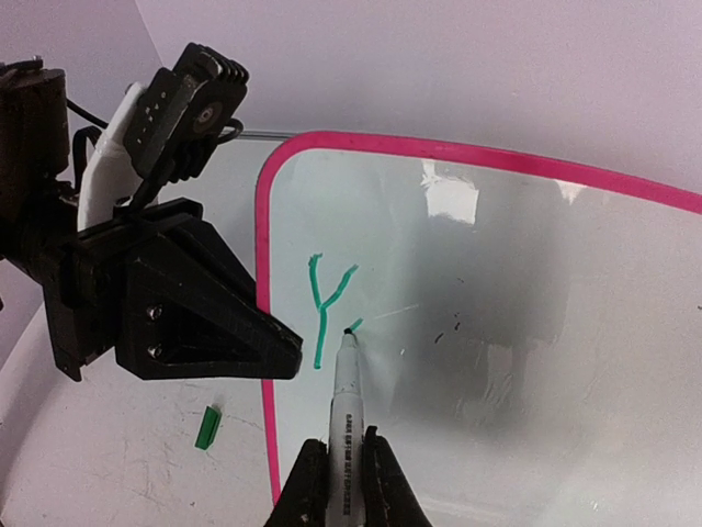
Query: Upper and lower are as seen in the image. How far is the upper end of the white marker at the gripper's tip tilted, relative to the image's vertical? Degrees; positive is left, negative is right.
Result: -2
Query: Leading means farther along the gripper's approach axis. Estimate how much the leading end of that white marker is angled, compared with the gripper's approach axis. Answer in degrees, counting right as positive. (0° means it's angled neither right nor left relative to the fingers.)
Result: 2
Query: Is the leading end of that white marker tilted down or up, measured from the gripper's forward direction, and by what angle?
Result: Down by 2°
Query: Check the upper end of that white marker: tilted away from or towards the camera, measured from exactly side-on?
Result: Away
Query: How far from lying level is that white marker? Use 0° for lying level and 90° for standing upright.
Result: 27°
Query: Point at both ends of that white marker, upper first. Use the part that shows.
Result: 348,329 and 343,526
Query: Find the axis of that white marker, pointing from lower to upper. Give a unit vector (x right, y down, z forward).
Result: (0.01, -0.42, 0.91)
